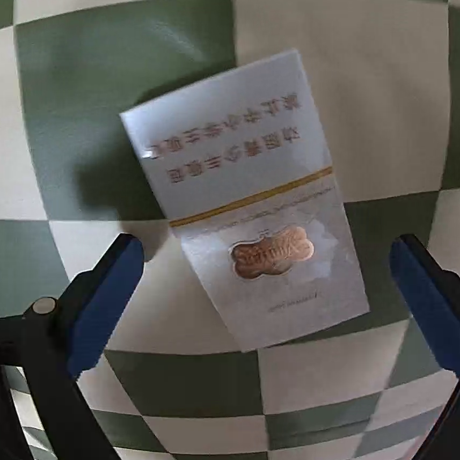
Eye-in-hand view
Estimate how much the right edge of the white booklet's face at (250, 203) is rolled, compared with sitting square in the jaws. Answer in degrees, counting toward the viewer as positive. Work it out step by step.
Normal (right, down, forward): [0.03, 0.50, -0.86]
Line between the fingertips: [1.00, 0.02, -0.09]
Result: -7
